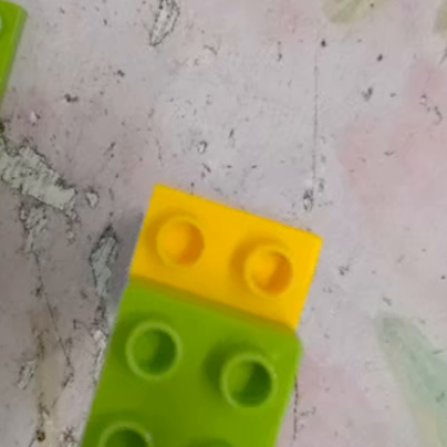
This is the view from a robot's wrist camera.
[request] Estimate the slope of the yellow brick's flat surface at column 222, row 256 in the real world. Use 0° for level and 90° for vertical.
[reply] 12°
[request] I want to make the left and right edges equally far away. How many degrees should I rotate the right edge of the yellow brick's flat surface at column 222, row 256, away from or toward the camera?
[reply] Turn it 6° toward the camera
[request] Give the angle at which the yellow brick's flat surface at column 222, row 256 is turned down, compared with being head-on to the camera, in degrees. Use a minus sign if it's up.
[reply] -3
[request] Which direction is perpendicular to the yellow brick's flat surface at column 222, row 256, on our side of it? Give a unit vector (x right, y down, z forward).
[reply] [0.10, -0.10, -0.99]
